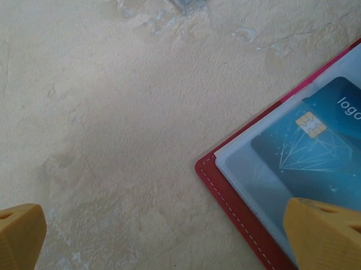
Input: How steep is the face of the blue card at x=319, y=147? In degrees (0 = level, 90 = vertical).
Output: 2 degrees.
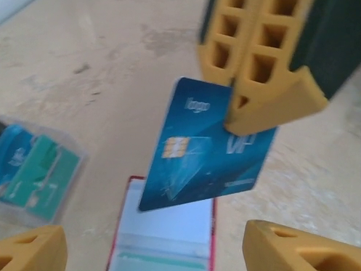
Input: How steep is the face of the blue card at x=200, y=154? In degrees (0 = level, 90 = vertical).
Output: 74 degrees.
